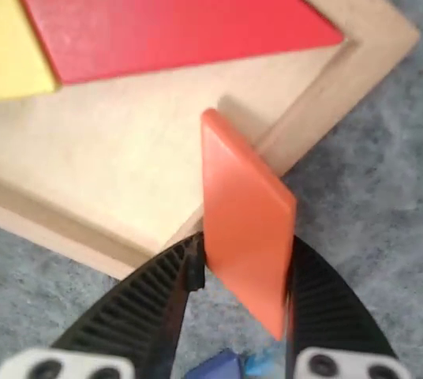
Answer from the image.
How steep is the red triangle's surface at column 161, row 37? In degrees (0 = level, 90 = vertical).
3°

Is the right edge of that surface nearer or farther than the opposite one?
Nearer

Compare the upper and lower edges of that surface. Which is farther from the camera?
Lower

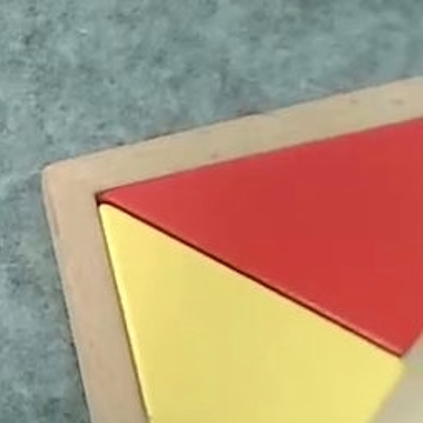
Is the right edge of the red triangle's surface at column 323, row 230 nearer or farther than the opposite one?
Farther

